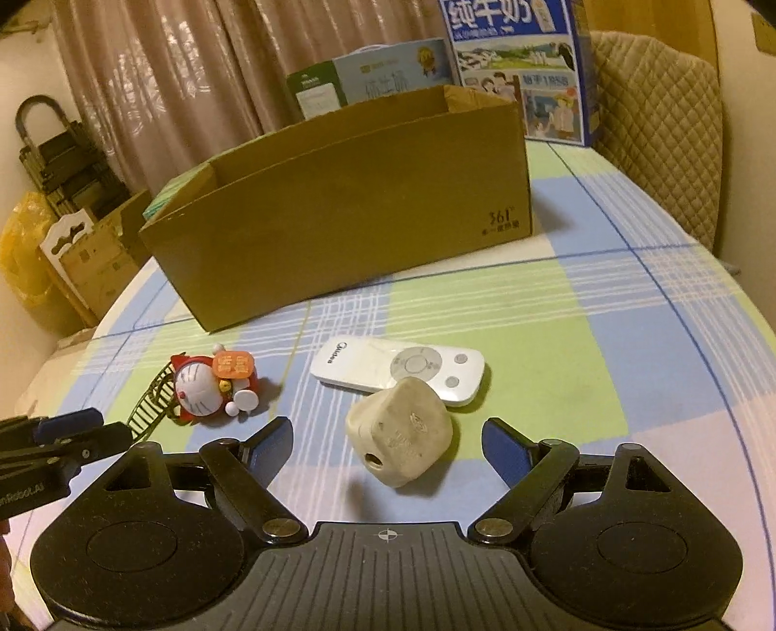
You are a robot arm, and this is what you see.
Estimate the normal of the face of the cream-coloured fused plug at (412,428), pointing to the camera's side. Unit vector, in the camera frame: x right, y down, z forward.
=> [0.58, -0.32, -0.75]
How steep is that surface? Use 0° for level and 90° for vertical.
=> 56 degrees
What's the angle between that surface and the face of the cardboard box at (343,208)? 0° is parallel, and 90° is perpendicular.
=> 64 degrees
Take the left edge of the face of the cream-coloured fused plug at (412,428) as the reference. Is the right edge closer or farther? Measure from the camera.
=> farther
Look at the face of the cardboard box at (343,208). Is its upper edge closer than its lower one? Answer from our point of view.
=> yes
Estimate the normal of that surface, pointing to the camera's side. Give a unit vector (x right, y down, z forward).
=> [0.14, 0.64, -0.76]
